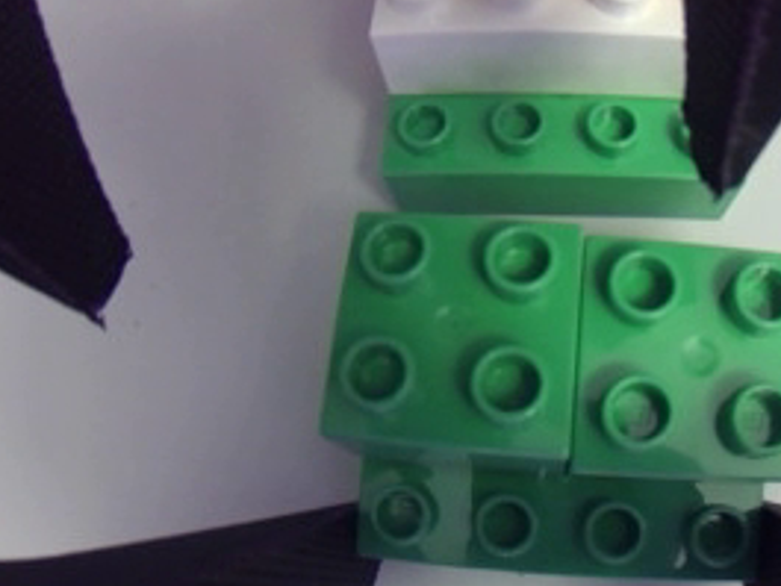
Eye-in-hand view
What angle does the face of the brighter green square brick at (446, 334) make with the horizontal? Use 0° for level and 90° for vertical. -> 7°
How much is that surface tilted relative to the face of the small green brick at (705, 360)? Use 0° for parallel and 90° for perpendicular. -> 4°
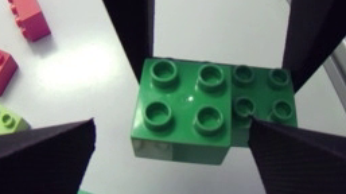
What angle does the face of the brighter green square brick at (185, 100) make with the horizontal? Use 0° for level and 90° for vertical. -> 5°
